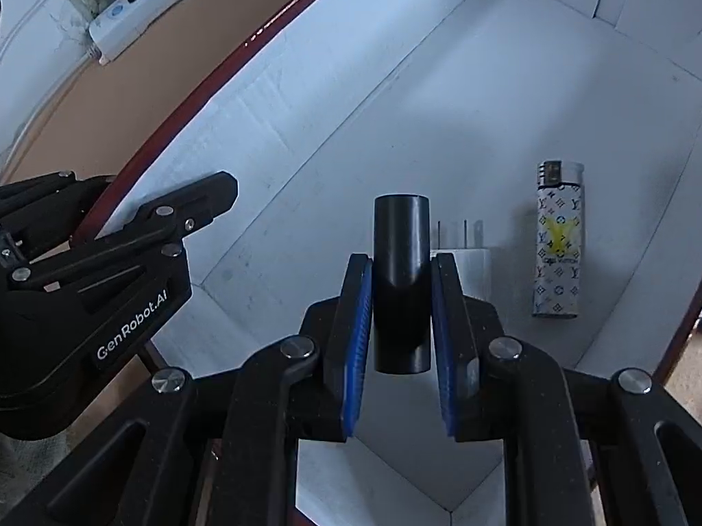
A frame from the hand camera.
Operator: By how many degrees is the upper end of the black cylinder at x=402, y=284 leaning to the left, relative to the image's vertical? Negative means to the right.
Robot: 0
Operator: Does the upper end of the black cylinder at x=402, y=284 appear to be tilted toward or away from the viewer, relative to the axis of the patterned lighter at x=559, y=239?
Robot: Toward the viewer.
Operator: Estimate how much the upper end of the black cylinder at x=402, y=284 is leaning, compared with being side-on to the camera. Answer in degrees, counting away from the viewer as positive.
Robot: 0
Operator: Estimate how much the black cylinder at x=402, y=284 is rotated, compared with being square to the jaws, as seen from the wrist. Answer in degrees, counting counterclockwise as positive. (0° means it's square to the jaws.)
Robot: 0
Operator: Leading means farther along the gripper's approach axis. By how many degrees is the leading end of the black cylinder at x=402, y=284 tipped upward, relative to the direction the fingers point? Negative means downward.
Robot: 58
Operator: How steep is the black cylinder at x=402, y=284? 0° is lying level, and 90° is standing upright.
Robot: 9°.
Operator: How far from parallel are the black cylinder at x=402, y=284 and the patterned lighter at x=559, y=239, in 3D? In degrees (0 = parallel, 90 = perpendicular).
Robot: 11°.
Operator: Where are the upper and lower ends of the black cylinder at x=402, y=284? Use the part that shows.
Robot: x=403, y=194 and x=402, y=374
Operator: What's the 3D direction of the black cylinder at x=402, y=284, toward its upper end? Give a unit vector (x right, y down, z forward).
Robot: (0.03, -1.00, 0.04)
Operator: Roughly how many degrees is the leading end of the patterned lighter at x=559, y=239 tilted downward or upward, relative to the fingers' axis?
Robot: 50° upward.
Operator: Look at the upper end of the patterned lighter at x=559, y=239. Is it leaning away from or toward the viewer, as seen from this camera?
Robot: Away from the viewer.
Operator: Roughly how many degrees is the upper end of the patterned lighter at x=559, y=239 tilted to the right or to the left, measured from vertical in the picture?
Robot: 1° to the right.
